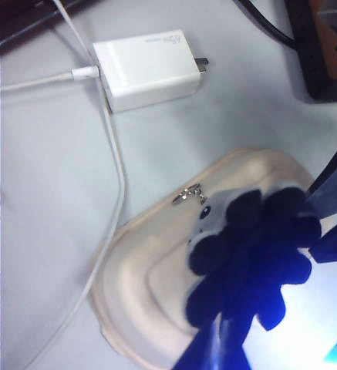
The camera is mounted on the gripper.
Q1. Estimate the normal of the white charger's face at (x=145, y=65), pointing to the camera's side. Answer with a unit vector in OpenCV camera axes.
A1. (0.14, -0.21, -0.97)

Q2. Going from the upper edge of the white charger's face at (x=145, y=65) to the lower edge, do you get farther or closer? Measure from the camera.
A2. Closer.

